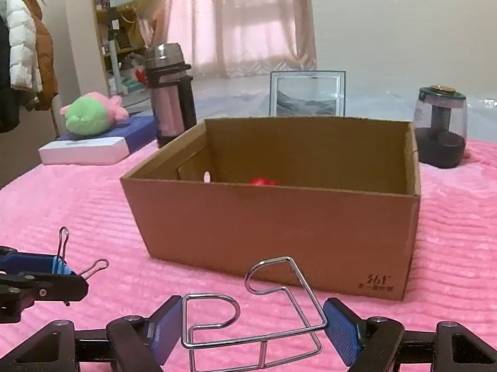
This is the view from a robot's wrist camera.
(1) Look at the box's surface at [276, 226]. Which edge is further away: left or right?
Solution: Left
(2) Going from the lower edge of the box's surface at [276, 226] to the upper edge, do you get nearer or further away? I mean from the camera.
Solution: Nearer
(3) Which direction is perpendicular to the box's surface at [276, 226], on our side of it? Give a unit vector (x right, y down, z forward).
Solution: (-0.39, 0.49, -0.78)
